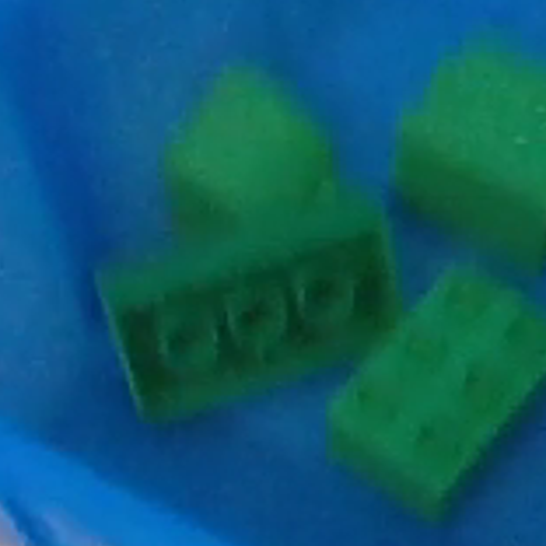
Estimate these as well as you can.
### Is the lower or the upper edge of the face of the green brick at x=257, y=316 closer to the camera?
Upper

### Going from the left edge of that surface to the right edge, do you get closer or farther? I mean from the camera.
Farther

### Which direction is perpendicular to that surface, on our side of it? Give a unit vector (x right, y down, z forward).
[0.29, 0.30, -0.91]

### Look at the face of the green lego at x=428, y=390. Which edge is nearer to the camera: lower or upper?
Lower

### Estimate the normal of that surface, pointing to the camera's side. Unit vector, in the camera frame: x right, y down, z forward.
[-0.04, -0.51, -0.86]

